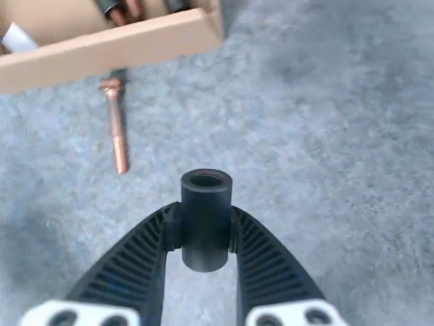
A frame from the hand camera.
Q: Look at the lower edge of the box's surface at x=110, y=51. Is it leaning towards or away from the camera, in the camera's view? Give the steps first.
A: Normal (right, down, forward): x=0.17, y=0.98, z=0.10
Result: Away.
